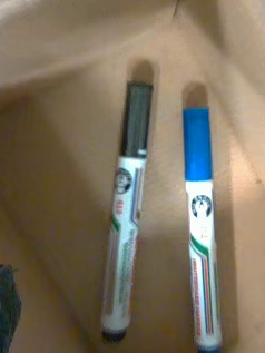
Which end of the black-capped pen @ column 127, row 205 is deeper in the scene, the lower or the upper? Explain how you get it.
Ends: lower column 112, row 341; upper column 141, row 82
Axis, upper to lower (right, down, forward): [-0.11, 0.99, 0.13]
Result: lower
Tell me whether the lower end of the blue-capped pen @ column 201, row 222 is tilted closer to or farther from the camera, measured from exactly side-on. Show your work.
Ends: lower column 208, row 352; upper column 194, row 106
Axis, upper to lower (right, down, forward): [0.07, 0.99, 0.11]
Result: farther
